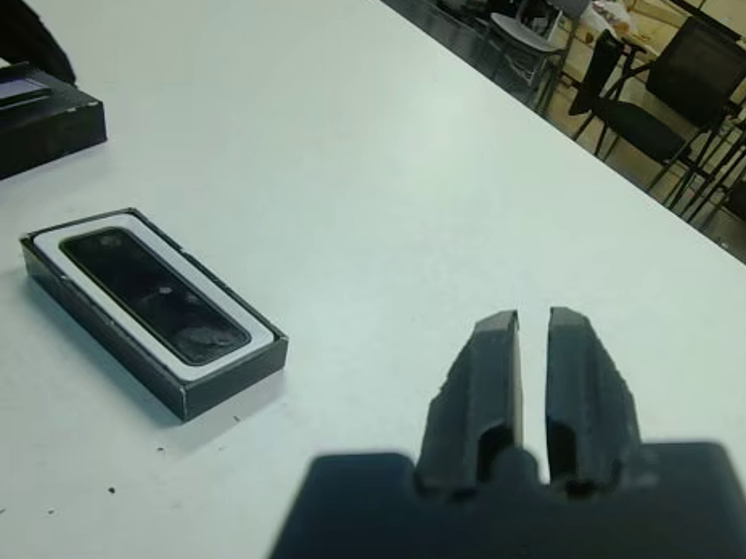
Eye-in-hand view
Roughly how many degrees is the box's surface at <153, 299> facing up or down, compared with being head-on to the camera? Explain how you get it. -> Normal (right, down, forward): (0.22, -0.74, -0.64)
Result: up by 45°
